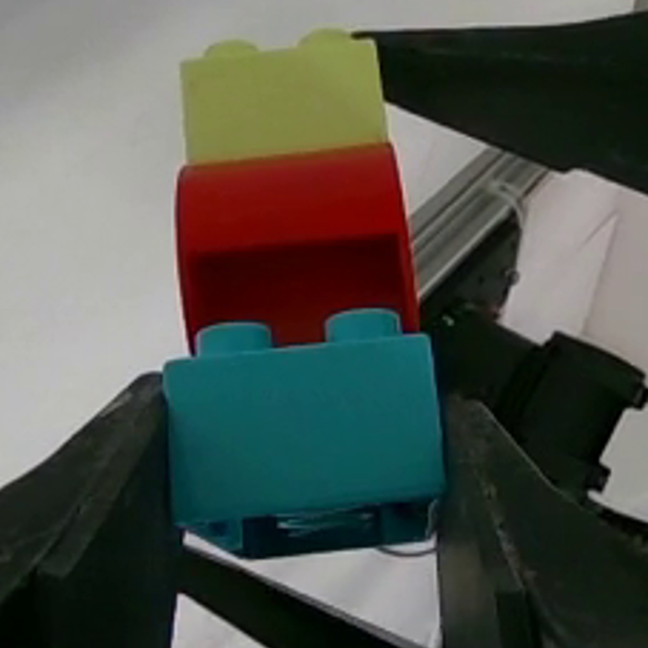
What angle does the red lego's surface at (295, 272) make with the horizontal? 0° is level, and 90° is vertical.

69 degrees.

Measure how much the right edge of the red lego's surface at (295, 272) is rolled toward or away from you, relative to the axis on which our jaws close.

1 degree away.

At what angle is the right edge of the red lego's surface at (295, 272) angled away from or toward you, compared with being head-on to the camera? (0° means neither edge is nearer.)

2 degrees toward.

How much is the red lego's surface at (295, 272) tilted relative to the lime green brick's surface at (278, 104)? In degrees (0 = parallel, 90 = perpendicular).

20 degrees.

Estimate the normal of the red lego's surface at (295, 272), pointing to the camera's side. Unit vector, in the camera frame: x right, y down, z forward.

x=-0.01, y=-0.06, z=-1.00

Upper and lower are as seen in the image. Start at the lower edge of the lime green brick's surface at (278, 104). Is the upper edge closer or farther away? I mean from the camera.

Farther away.

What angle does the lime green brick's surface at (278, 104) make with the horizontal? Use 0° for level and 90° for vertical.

81 degrees.

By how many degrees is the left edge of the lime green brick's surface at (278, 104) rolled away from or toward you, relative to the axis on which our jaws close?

1 degree away.

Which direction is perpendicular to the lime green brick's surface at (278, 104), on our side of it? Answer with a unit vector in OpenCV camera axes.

x=-0.05, y=-0.39, z=-0.92

